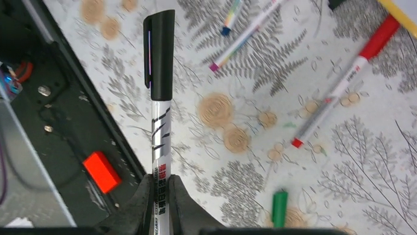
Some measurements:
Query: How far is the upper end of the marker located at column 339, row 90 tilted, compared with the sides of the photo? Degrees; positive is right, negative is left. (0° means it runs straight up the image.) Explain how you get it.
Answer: Ends: upper column 397, row 17; lower column 295, row 146
Result: 38
